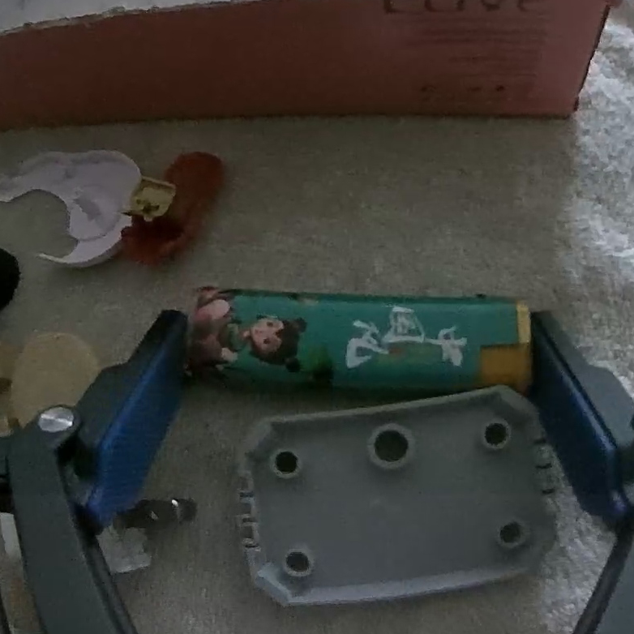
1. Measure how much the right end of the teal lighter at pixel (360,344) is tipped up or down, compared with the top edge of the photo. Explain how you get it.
Ends: right (531,344); left (190,331)
Result: 2° down
